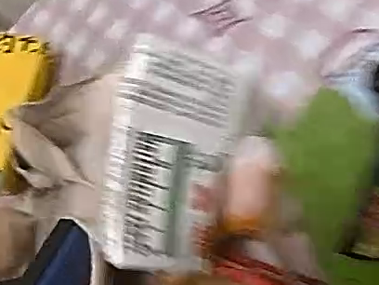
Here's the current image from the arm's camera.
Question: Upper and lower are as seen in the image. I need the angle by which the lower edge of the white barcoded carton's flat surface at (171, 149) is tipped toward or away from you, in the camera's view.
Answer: 7° away.

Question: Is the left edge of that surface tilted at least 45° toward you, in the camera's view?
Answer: No.

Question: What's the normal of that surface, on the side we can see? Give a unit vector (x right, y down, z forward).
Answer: [0.59, 0.09, -0.80]

